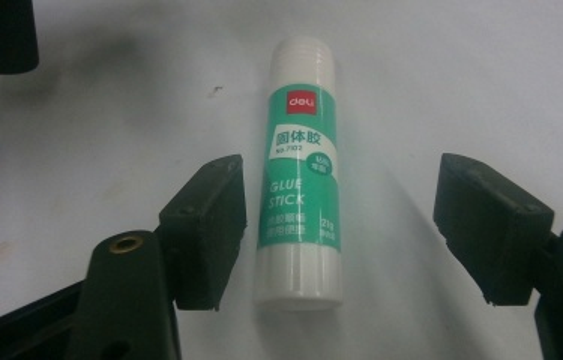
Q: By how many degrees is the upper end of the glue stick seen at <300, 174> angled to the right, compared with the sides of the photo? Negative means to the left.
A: 1
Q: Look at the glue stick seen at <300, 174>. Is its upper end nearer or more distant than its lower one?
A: More distant
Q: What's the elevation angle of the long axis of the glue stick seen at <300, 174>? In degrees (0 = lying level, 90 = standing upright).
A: 2 degrees
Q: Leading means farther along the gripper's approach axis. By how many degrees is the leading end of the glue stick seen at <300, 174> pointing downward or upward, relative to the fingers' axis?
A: Upward by 45 degrees
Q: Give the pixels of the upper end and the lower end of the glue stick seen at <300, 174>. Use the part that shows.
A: <302, 37> and <298, 309>
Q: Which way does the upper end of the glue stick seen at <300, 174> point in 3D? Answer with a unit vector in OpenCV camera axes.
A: x=0.04, y=-0.89, z=0.46
